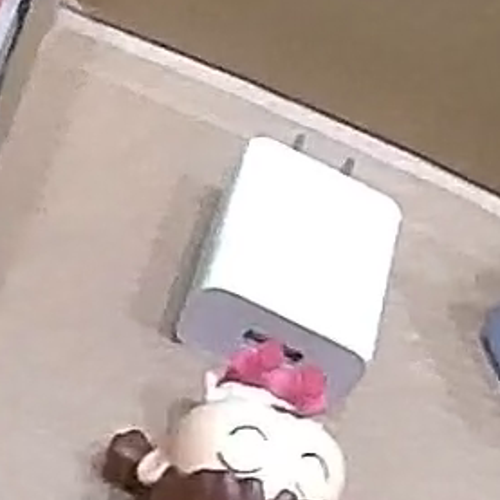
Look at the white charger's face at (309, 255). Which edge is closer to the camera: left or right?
the left edge
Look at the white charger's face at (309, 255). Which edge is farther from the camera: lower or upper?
the upper edge
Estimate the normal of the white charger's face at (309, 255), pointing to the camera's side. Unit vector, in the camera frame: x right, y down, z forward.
[0.41, -0.56, -0.72]
